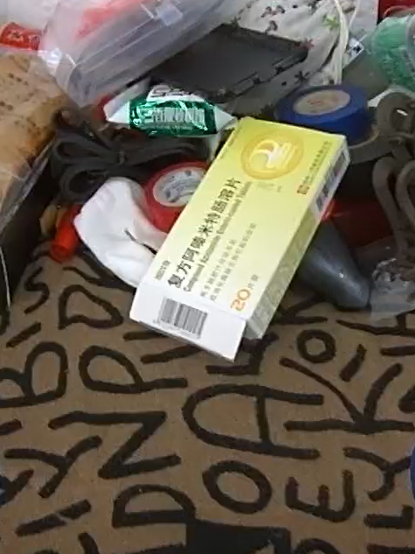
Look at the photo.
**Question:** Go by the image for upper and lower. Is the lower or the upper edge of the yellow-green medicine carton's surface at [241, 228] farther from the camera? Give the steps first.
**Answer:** Normal (right, down, forward): x=-0.30, y=-0.49, z=-0.82
Result: upper

